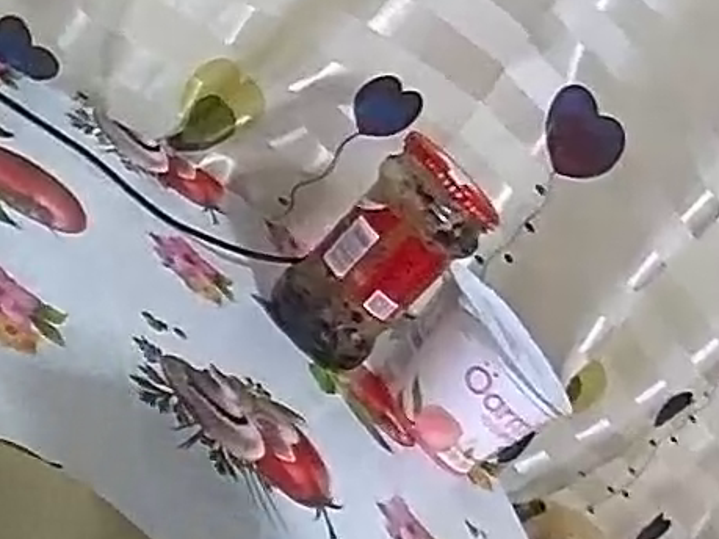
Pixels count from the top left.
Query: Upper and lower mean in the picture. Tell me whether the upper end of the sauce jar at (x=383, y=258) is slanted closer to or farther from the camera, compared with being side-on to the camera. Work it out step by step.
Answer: Ends: upper (x=462, y=167); lower (x=301, y=348)
Axis, lower to upper (right, down, forward): x=0.67, y=-0.71, z=-0.23
Result: Closer to the camera.
